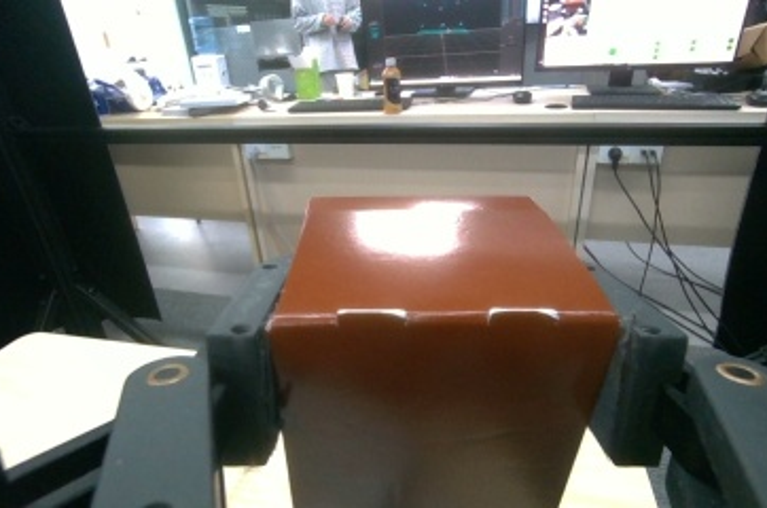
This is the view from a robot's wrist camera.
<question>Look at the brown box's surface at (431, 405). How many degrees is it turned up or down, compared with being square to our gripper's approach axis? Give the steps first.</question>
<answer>Normal (right, down, forward): x=0.02, y=0.47, z=-0.88
Fingers: x=-0.01, y=-0.31, z=0.95
Result: 10° down.</answer>
